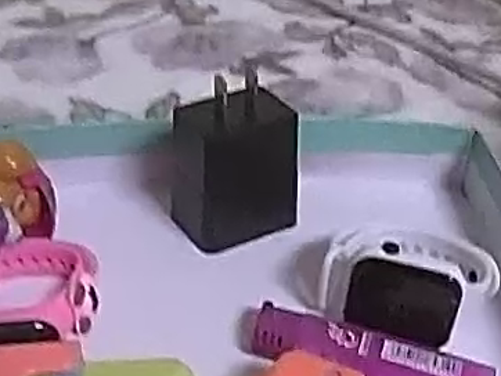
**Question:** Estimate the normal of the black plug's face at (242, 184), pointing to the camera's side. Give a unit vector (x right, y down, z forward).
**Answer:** x=0.51, y=0.46, z=-0.73

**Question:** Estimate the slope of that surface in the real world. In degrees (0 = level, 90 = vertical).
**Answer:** 85°.

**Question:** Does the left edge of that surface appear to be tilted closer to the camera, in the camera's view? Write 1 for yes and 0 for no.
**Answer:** 1

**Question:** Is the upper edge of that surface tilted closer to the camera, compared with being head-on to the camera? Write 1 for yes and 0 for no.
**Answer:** 1

